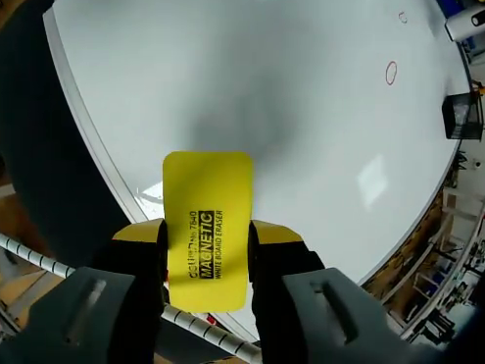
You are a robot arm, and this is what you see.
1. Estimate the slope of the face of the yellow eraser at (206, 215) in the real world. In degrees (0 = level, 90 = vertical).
9 deg
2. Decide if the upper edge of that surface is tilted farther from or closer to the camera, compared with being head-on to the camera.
Closer to the camera
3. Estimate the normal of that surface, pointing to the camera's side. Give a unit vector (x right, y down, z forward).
(0.16, 0.08, -0.98)
